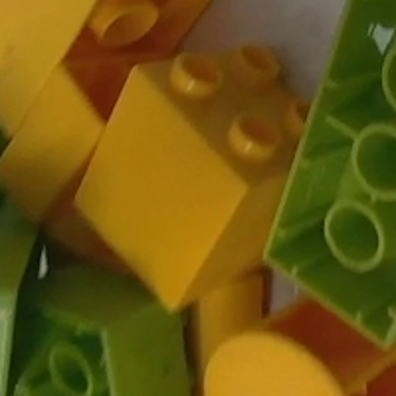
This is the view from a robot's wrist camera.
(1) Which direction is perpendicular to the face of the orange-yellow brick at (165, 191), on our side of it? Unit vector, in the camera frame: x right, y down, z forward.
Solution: (-0.67, 0.27, -0.69)
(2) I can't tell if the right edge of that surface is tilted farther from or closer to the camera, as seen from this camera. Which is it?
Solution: Closer
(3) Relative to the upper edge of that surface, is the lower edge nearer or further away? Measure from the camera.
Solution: Further away
